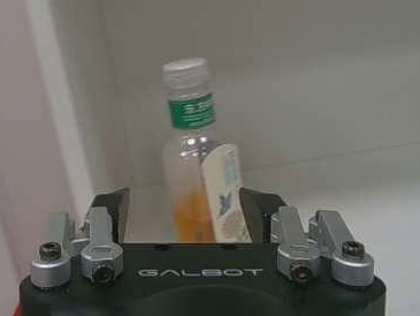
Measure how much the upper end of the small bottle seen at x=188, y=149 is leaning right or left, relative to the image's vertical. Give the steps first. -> Ends: upper x=188, y=59; lower x=188, y=242
Result: 0°
